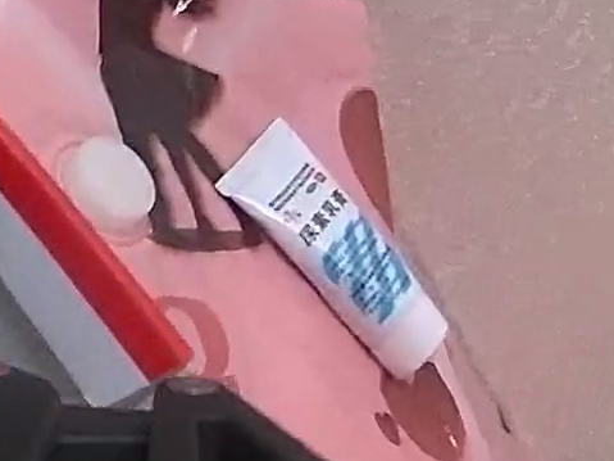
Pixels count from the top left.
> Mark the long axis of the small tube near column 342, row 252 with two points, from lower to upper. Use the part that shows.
column 425, row 363 and column 251, row 144
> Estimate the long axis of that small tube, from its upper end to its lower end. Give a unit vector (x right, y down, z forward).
(0.67, 0.74, -0.06)
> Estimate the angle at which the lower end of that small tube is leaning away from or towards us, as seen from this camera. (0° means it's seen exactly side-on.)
Towards by 1 degree
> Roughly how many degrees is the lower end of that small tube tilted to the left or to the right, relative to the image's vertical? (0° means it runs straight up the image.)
Right by 39 degrees
